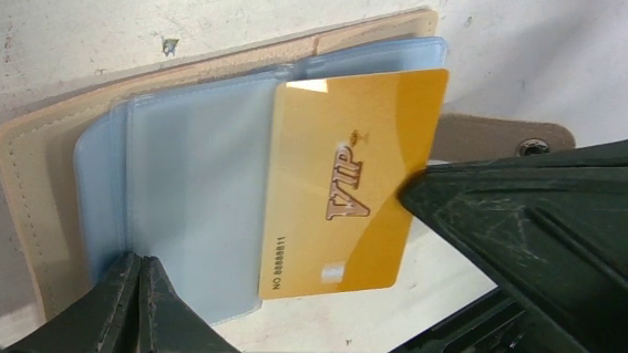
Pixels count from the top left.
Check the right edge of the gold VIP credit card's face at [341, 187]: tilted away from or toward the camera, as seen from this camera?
Away from the camera.

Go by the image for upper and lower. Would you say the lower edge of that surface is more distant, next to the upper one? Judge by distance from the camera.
Yes.

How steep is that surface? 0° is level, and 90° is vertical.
23°.

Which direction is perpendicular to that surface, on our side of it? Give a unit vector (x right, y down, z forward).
(0.36, 0.45, -0.81)

